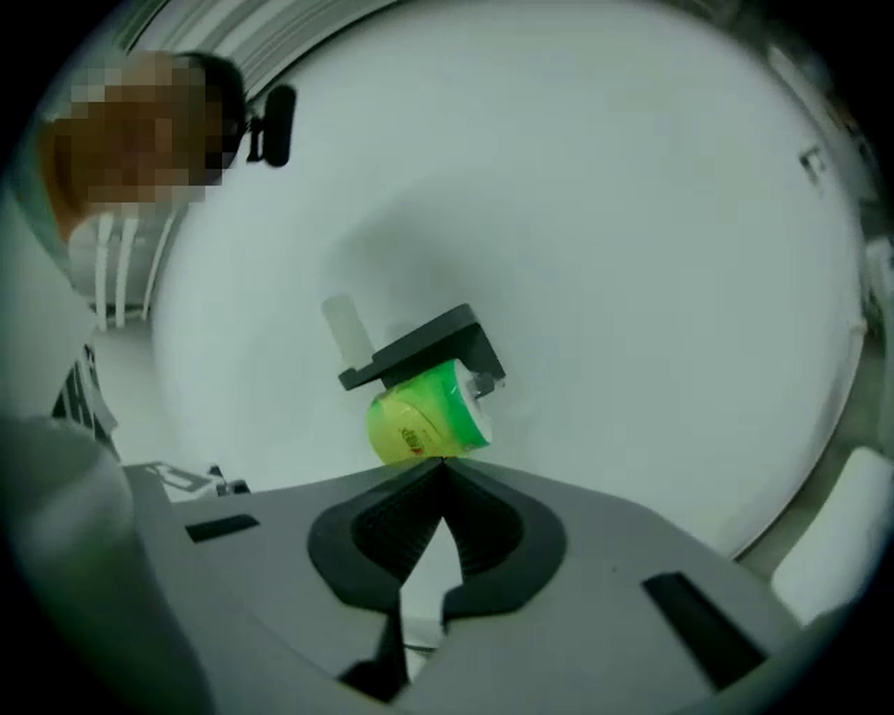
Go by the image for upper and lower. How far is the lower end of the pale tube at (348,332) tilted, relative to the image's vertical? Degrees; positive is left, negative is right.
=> -22
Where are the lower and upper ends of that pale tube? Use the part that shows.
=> (363,367) and (334,295)
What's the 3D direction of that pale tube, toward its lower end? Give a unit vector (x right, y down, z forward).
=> x=0.45, y=0.89, z=-0.07
